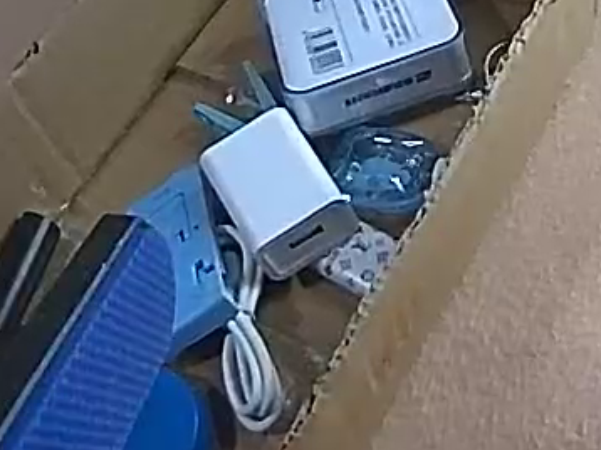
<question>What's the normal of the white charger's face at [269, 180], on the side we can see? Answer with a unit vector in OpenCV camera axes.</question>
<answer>[-0.32, -0.49, -0.81]</answer>
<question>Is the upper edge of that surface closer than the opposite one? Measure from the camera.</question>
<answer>no</answer>
